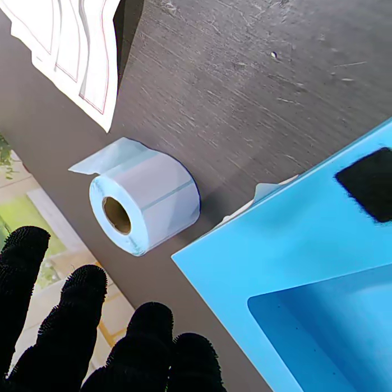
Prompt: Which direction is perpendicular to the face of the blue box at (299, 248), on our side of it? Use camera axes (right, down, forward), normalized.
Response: (-0.67, 0.39, -0.63)

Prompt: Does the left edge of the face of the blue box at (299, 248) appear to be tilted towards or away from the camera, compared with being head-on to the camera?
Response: Away

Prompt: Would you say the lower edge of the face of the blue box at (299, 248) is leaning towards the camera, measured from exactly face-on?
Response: No

